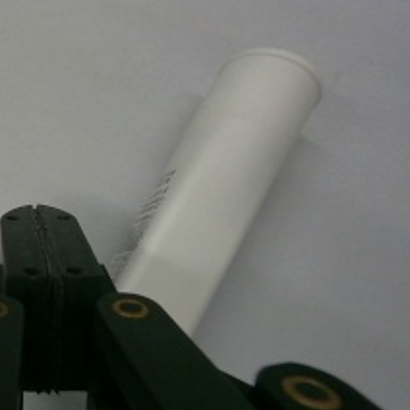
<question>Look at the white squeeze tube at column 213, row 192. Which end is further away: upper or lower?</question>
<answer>upper</answer>
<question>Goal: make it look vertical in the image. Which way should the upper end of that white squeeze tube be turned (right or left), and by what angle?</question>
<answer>turn it left by 25°</answer>
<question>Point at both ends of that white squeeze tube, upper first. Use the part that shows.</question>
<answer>column 278, row 50 and column 155, row 316</answer>
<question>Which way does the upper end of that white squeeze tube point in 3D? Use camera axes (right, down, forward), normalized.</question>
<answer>(0.35, -0.84, 0.42)</answer>
